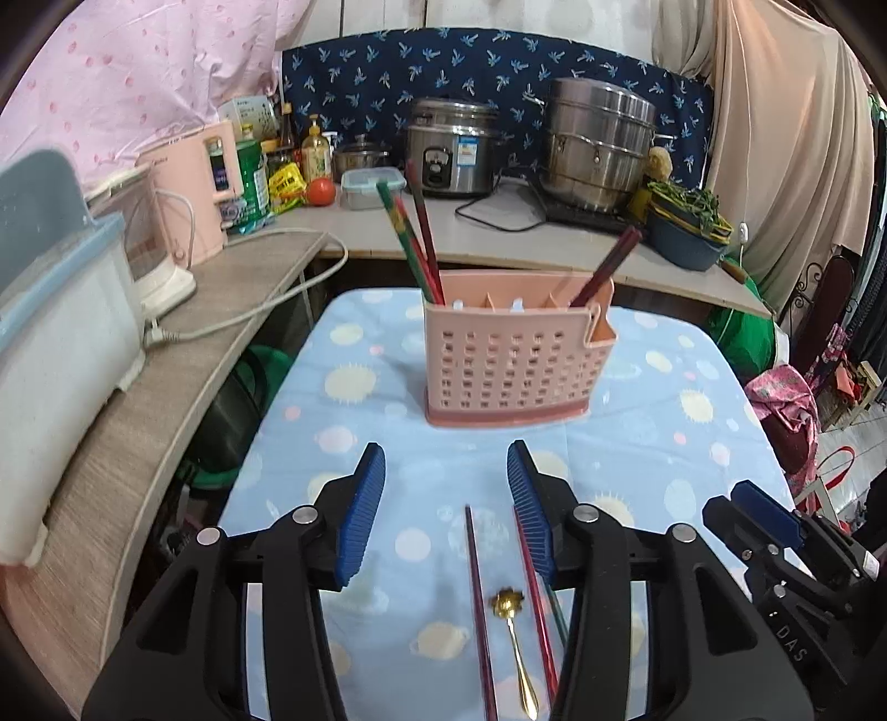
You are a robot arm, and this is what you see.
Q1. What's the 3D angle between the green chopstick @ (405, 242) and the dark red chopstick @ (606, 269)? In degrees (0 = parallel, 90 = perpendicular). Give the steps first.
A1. Ends: lower (430, 304); upper (380, 180)
Axis, upper to lower (right, down, forward): [0.29, 0.68, 0.67]
Other ends: upper (637, 228); lower (574, 309)
Other axis, lower to upper: [0.45, -0.67, -0.59]
Result: 44°

